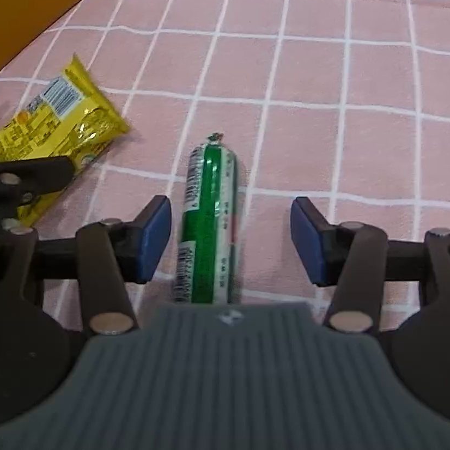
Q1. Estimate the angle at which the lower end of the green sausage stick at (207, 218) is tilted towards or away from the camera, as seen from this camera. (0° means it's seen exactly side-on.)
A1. Towards by 18°

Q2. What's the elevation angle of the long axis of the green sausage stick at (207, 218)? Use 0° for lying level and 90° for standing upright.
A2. 0°

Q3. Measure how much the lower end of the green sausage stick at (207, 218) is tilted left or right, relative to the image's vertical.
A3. Left by 3°

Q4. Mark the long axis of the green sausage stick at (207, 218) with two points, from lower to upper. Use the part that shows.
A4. (203, 303) and (213, 133)

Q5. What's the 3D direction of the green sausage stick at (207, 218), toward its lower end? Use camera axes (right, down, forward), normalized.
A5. x=-0.04, y=0.96, z=-0.28

